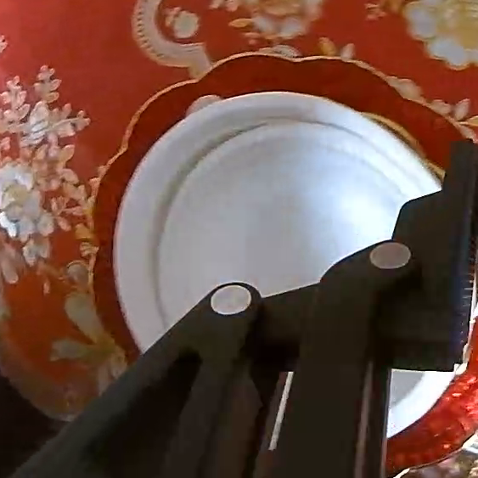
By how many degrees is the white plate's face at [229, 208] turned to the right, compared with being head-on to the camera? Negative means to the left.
-11
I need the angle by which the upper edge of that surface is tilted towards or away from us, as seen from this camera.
6° towards us
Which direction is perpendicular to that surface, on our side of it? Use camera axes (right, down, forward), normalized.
x=-0.17, y=0.16, z=-0.97
